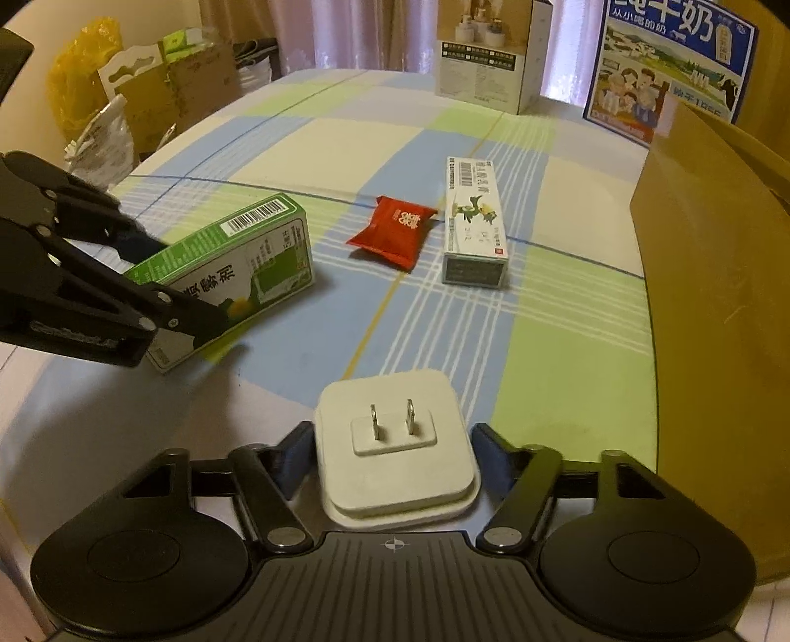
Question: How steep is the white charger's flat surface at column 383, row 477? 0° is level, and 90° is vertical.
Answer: 5 deg

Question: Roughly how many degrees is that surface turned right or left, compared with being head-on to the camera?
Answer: 2 deg left

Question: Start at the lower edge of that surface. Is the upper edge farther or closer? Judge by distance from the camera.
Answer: farther

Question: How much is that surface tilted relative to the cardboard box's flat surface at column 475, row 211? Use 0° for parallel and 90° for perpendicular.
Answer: 6 deg

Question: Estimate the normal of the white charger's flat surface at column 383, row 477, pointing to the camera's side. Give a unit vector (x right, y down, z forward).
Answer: [0.00, -0.70, -0.72]

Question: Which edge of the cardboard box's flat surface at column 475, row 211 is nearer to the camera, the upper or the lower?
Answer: lower

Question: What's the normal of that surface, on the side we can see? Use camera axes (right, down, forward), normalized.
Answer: [-0.02, -0.61, -0.79]

